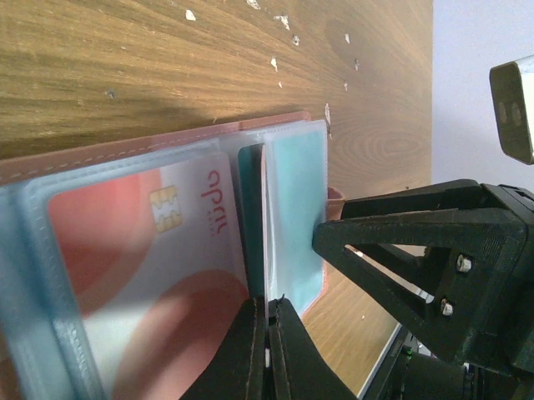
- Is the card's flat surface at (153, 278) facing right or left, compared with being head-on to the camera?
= right
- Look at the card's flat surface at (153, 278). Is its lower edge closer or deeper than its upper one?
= deeper
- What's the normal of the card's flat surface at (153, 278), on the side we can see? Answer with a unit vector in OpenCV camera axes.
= (0.81, 0.10, -0.58)
